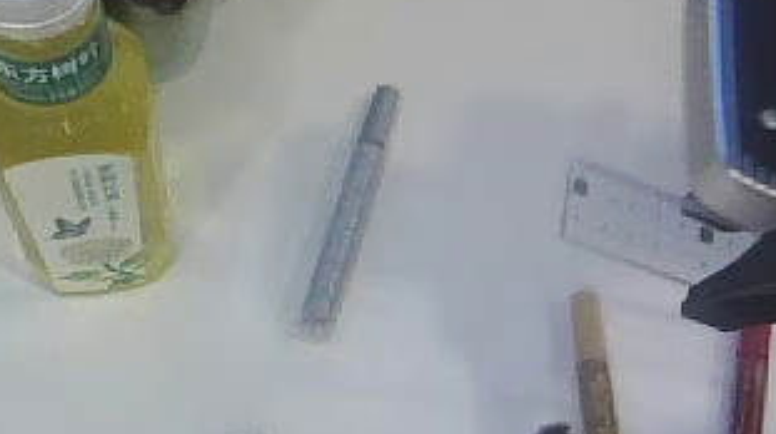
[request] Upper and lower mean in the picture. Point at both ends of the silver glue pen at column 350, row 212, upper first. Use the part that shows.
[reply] column 389, row 85 and column 311, row 339
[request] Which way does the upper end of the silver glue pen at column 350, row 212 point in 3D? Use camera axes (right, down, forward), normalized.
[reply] [0.26, -0.88, 0.41]
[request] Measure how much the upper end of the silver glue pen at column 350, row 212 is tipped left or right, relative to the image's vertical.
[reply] 17 degrees right
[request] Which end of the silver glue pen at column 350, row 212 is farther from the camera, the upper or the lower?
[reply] Upper
